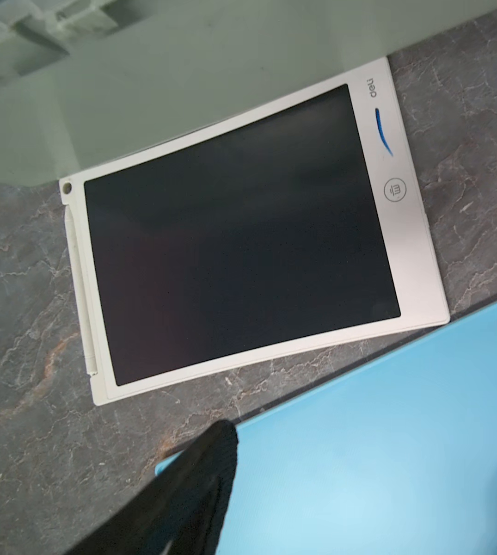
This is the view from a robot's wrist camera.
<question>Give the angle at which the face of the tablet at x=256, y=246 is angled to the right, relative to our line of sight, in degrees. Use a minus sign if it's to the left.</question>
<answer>-30</answer>
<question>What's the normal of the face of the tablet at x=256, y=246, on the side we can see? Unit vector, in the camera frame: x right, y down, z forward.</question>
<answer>x=-0.52, y=-0.03, z=-0.85</answer>
